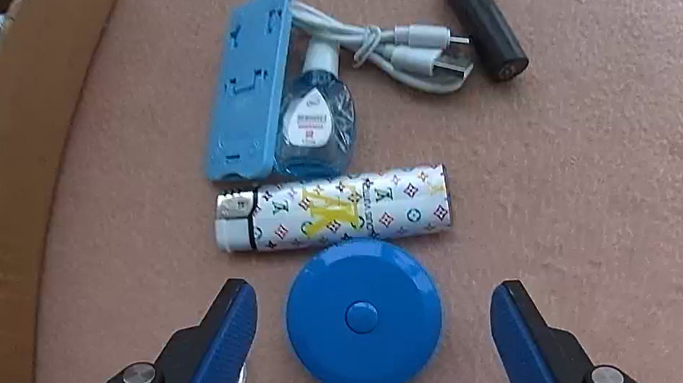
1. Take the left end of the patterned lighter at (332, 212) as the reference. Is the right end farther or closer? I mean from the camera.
Closer.
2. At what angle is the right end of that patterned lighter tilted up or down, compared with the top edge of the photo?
7° up.
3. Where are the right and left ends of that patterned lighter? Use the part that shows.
(450, 197) and (215, 225)
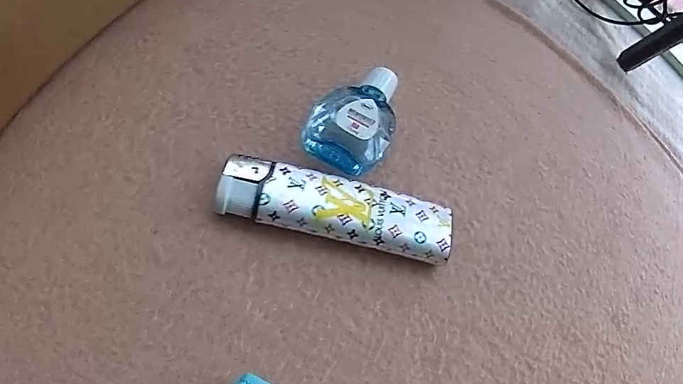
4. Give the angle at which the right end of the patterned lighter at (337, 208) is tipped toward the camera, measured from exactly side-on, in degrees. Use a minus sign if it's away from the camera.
-7
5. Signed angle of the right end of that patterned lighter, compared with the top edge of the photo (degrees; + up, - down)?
-14
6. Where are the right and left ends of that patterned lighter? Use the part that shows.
(453, 240) and (219, 182)
